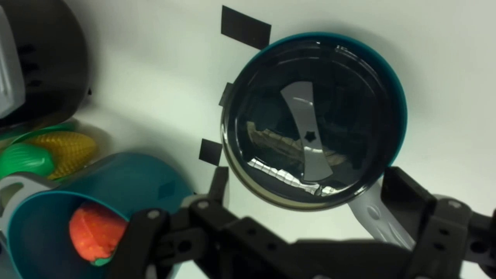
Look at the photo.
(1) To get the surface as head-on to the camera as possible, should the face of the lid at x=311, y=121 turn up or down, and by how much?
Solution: Turn it up by 12 degrees
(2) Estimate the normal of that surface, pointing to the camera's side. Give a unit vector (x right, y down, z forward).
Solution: x=-0.17, y=0.27, z=-0.95
